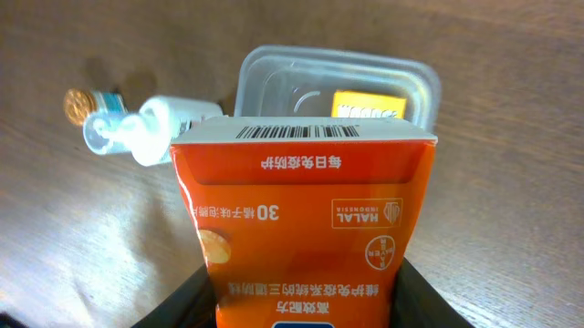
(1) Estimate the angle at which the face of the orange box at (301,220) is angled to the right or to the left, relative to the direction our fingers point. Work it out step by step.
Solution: Normal (right, down, forward): [-0.05, 0.18, -0.98]
Fingers: [0.00, -0.42, 0.91]
Result: 3 degrees to the left.
